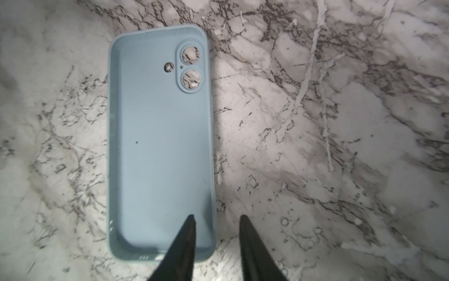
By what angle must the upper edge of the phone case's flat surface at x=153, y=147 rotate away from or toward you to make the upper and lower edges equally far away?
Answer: turn it 1° toward me
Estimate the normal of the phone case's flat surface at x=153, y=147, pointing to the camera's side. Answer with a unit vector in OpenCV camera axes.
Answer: [-0.03, -0.05, -1.00]
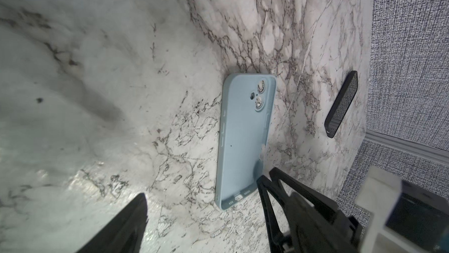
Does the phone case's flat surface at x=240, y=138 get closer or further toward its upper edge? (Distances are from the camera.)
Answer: closer
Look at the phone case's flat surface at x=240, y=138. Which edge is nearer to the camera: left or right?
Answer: left
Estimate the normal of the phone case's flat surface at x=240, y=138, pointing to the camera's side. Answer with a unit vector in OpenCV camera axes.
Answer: [0.66, 0.32, -0.67]
